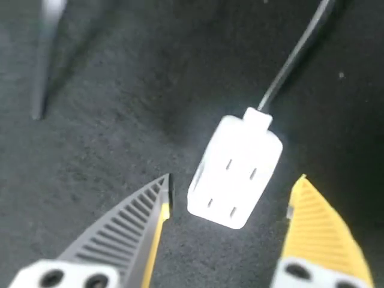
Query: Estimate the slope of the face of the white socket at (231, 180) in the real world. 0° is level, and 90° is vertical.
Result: 5 degrees.
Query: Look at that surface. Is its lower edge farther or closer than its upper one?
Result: Farther.
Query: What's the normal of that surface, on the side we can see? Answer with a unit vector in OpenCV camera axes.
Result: (-0.07, 0.27, -0.96)
